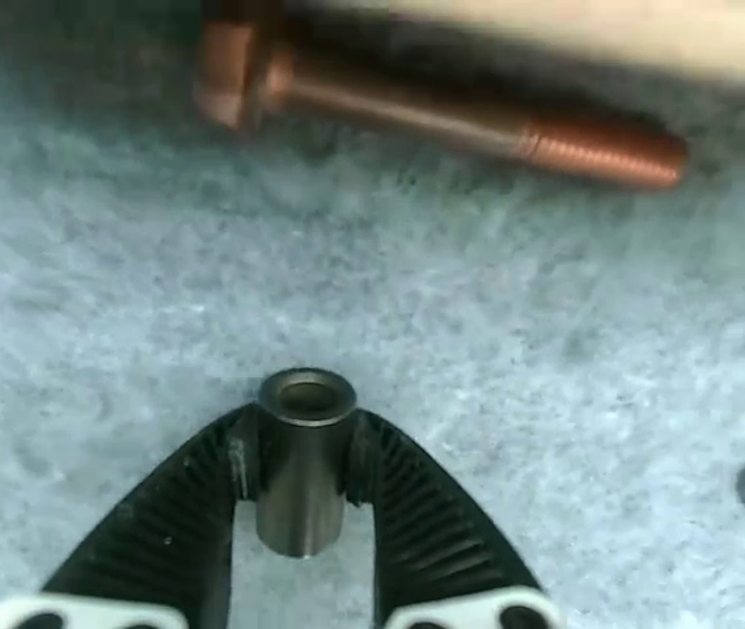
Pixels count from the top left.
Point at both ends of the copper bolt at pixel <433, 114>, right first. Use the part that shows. <682, 170> and <199, 61>
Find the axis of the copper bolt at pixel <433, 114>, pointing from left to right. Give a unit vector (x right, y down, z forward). (0.94, 0.12, 0.32)
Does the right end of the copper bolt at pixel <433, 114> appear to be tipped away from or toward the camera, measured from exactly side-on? Away from the camera
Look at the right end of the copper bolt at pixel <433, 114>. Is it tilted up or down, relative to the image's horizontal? Down
